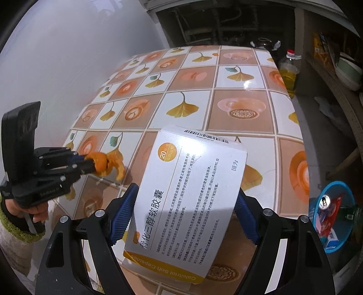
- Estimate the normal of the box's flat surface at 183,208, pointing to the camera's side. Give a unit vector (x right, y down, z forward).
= [-0.15, -0.28, -0.95]
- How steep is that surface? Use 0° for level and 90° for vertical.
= 18 degrees.
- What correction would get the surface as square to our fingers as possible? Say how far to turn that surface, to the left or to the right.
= Turn it right by 8 degrees.
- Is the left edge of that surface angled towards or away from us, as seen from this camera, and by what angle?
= Away by 8 degrees.
